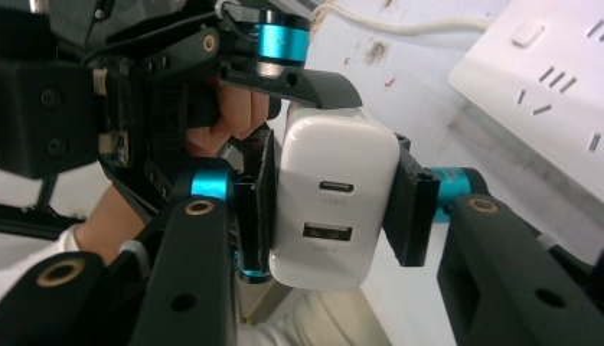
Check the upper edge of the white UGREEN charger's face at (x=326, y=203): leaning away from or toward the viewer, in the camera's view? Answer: Toward the viewer.
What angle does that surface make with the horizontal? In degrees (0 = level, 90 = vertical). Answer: 66 degrees.
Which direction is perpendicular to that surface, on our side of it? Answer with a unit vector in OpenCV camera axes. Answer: [-0.03, 0.31, -0.95]
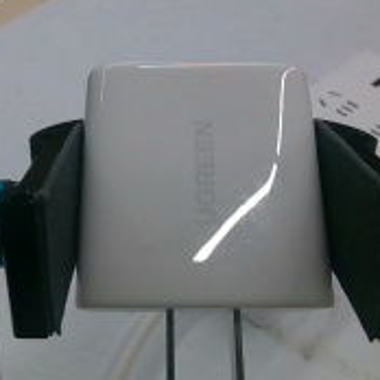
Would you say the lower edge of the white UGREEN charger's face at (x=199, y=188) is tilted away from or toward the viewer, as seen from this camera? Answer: Toward the viewer.
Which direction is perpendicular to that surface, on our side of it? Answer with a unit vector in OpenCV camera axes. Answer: [0.04, -0.22, -0.97]
